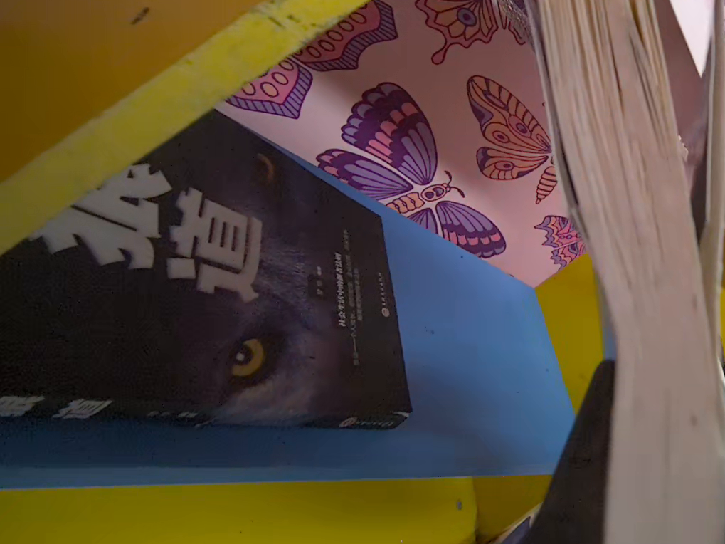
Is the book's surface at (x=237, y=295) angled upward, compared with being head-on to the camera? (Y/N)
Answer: Y
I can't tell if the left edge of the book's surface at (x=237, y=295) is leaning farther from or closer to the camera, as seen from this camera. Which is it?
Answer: closer
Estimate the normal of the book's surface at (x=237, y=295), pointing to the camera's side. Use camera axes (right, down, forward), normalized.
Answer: (0.74, -0.40, -0.54)
